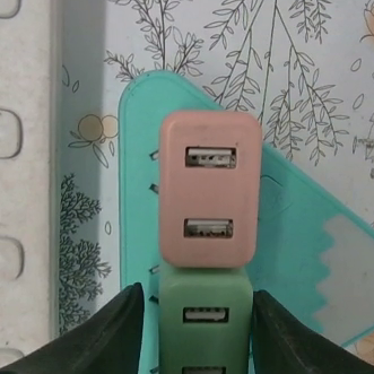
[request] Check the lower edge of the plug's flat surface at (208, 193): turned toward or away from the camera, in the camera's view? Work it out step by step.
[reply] Normal (right, down, forward): [0.02, 0.17, -0.98]
Result: Away.
